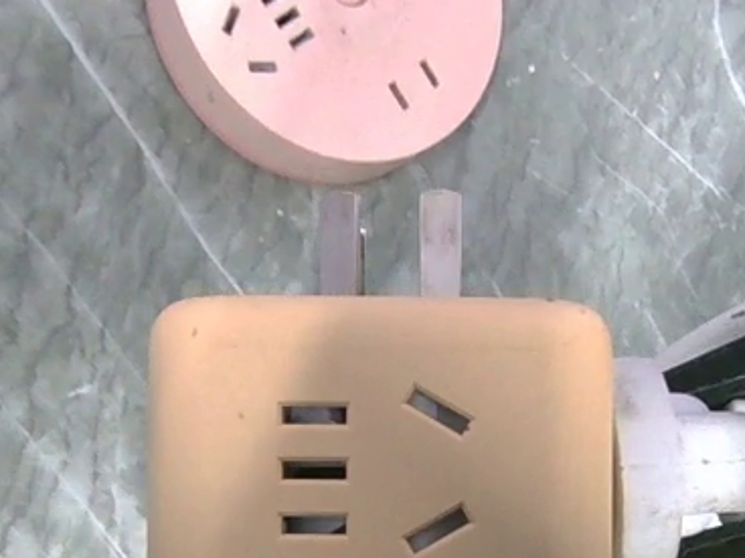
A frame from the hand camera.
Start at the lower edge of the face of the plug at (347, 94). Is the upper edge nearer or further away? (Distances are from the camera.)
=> further away
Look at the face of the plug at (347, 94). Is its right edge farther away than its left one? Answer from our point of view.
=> yes
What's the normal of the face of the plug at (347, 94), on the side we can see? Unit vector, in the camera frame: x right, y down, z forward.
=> (0.39, -0.12, -0.91)
